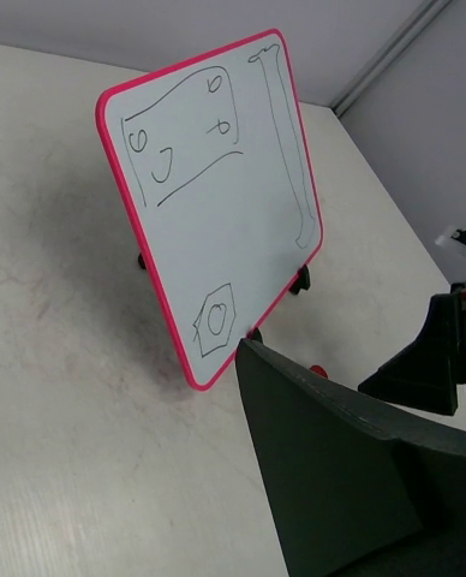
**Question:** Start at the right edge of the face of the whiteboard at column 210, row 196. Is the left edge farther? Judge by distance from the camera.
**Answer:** nope

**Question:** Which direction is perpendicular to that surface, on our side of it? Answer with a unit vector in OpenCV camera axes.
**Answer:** x=0.87, y=0.01, z=-0.50

